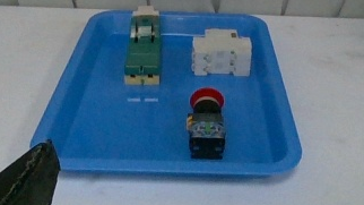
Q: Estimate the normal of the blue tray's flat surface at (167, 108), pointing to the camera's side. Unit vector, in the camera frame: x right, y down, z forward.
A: [0.00, -0.79, -0.62]
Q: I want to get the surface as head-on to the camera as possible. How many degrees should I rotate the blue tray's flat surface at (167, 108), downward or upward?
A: turn it down by 51°
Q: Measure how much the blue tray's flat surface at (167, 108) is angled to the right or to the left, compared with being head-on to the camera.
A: left by 1°
